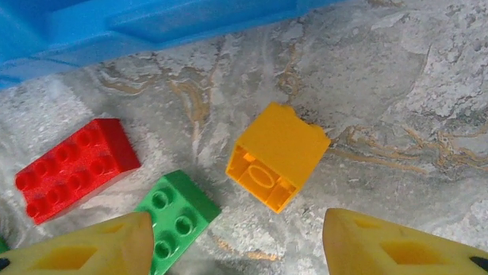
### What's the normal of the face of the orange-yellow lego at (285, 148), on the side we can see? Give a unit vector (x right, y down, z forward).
x=0.20, y=-0.51, z=-0.84

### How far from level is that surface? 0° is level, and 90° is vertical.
43°

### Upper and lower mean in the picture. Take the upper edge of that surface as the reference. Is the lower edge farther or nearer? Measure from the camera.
Nearer

